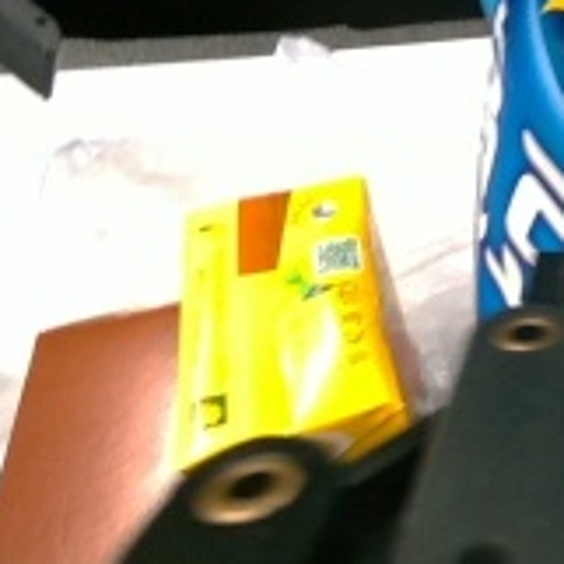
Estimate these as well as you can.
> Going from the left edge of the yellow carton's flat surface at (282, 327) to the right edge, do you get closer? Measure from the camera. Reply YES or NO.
YES
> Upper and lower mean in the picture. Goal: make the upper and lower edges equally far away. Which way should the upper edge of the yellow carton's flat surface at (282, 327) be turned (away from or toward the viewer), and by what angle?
Turn it toward the viewer by 33 deg.
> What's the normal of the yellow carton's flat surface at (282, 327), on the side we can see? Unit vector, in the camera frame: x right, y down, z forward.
[-0.28, -0.56, -0.78]
